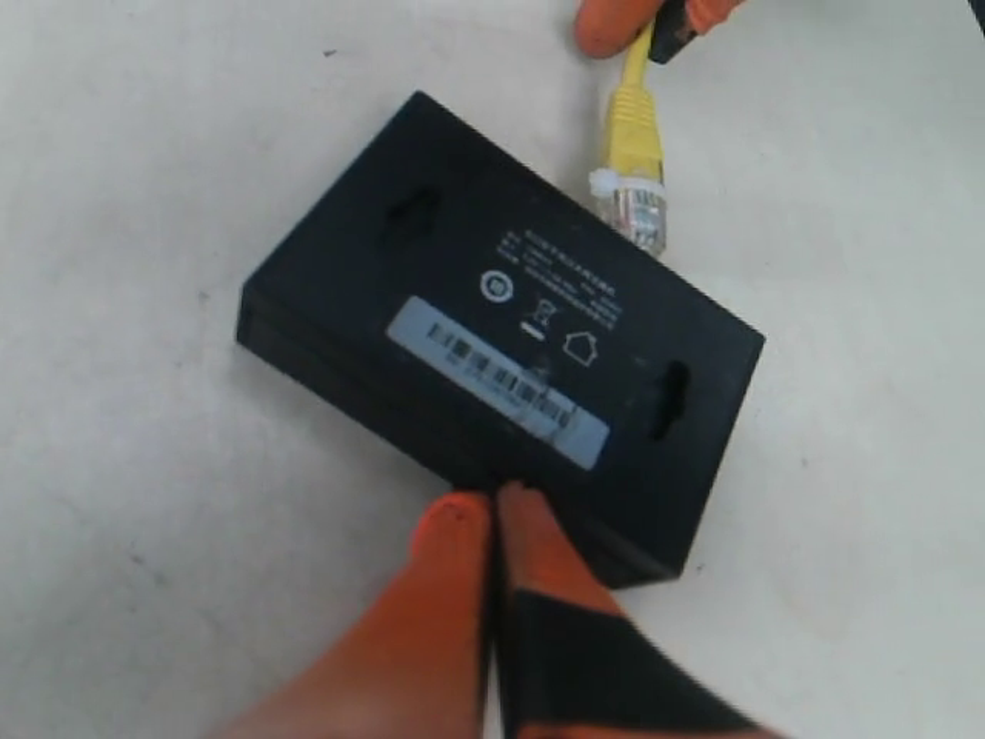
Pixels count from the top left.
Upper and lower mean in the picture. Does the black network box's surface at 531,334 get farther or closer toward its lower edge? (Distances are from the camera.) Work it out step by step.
Normal (right, down, forward): [0.34, -0.33, -0.88]
Result: Closer
